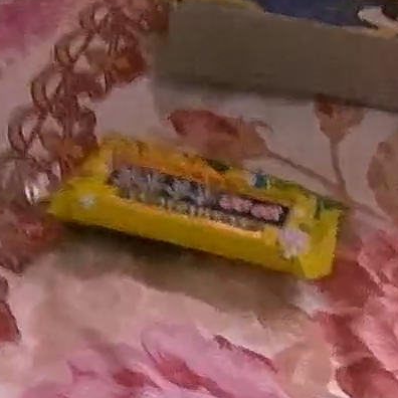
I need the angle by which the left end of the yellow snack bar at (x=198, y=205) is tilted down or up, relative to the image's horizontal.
up by 15°
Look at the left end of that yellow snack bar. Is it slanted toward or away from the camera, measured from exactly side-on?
away
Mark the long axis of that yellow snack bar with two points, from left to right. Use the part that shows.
(x=56, y=171) and (x=338, y=245)
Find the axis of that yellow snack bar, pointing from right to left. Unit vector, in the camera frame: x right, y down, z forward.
[-0.95, -0.28, 0.14]
